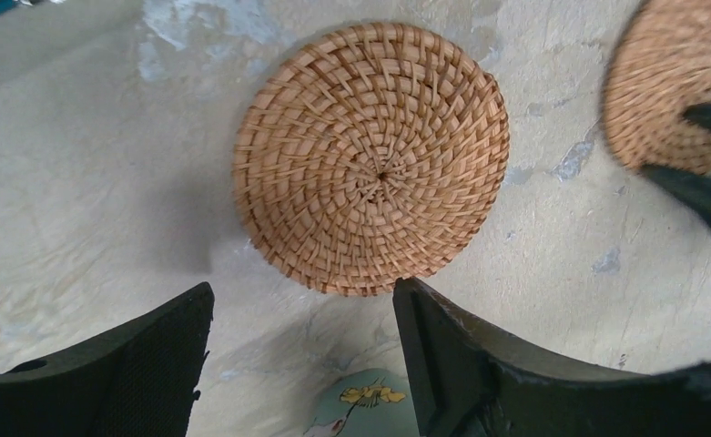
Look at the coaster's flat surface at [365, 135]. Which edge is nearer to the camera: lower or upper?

upper

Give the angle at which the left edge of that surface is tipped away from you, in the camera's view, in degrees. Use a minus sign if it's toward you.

-16

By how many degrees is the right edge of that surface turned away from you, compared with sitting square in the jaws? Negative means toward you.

11

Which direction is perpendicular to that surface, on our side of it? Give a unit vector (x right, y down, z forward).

[0.25, 0.43, -0.87]

